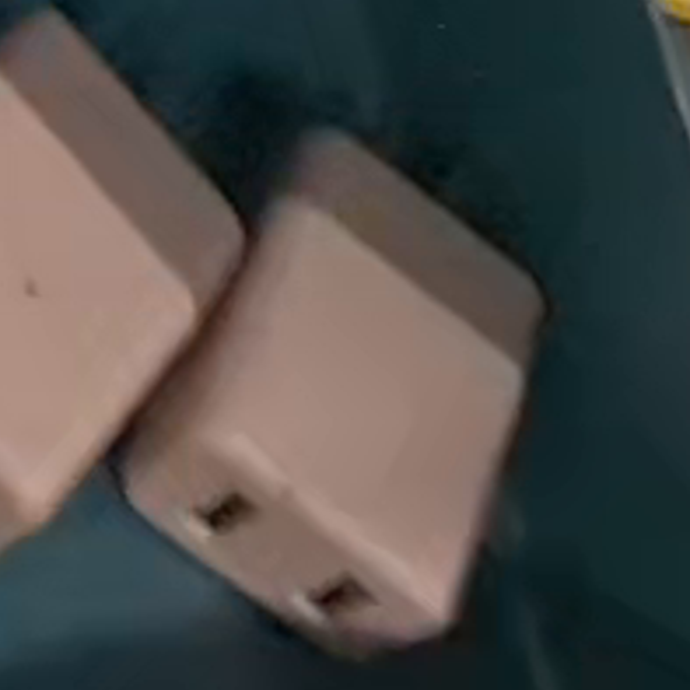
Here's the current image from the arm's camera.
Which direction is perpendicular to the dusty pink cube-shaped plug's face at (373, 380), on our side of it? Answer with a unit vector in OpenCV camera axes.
[0.55, -0.22, -0.80]
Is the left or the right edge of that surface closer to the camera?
The left edge.
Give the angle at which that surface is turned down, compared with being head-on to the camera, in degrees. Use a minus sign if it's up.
-15
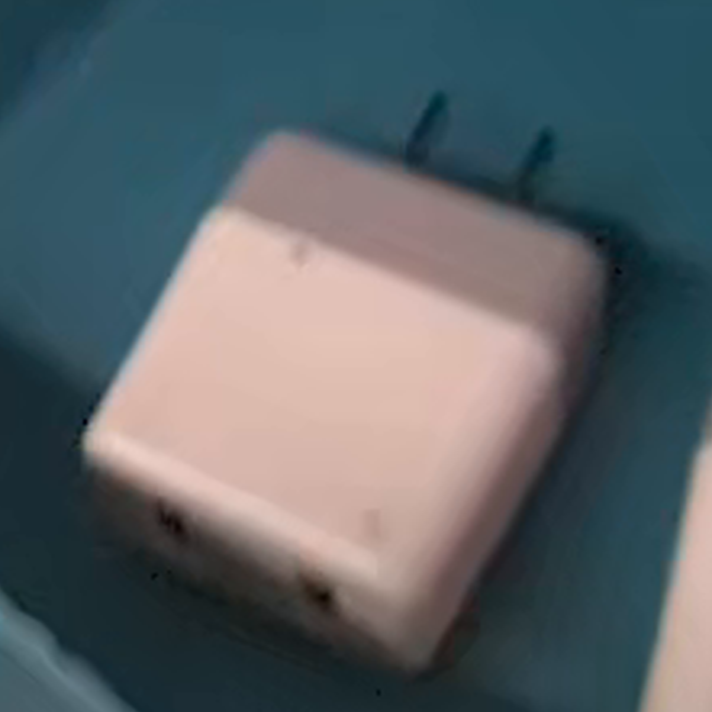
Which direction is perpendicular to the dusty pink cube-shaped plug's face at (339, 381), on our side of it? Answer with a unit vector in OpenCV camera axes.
[-0.06, -0.44, -0.90]
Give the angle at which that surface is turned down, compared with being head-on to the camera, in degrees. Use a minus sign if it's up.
-26
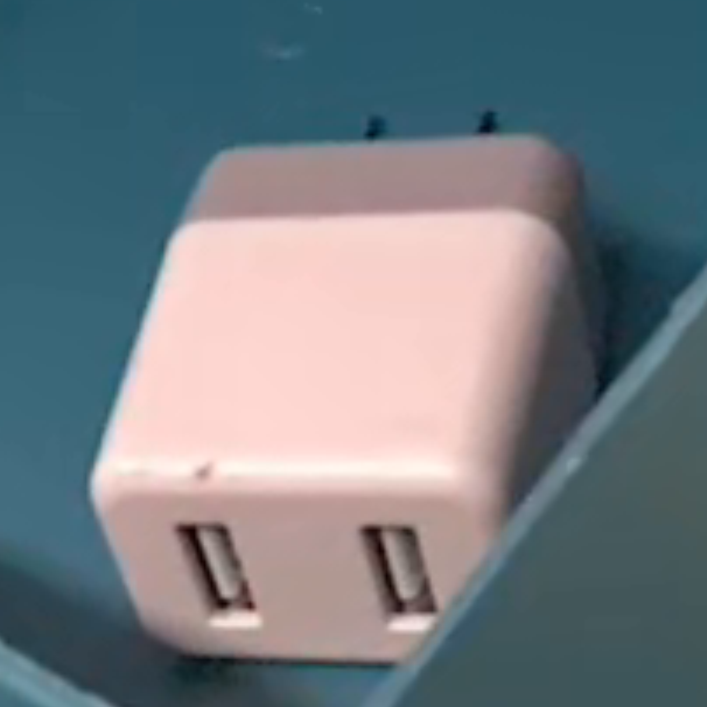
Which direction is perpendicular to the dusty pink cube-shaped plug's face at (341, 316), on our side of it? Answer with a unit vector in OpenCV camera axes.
[-0.26, -0.71, -0.65]
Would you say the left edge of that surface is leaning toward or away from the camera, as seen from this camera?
Away from the camera.
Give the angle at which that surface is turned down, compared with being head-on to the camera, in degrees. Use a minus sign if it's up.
-48
